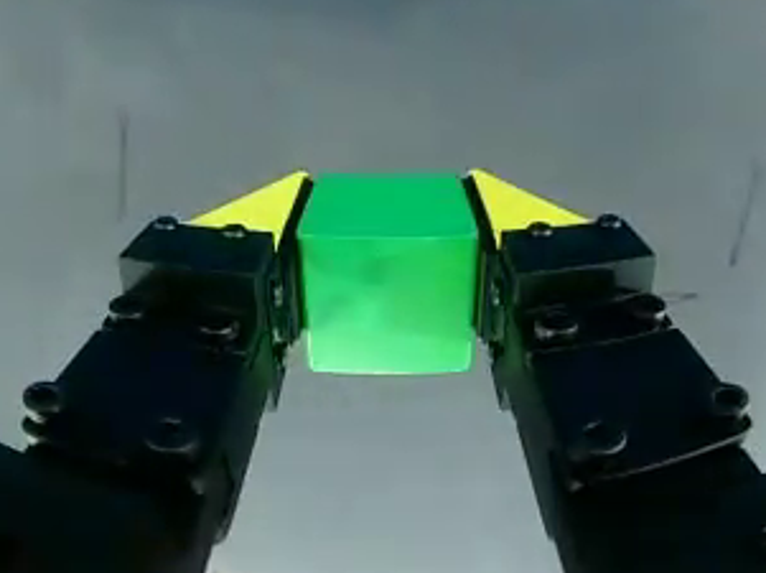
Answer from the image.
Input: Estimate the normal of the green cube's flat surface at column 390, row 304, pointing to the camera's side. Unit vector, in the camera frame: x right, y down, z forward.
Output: (0.00, 0.50, -0.87)
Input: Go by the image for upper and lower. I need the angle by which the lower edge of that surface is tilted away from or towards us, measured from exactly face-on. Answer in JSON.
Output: {"direction": "away", "degrees": 32}
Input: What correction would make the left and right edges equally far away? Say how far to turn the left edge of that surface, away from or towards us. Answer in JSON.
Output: {"turn": "away", "degrees": 1}
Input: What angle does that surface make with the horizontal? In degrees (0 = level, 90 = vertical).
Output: 1°
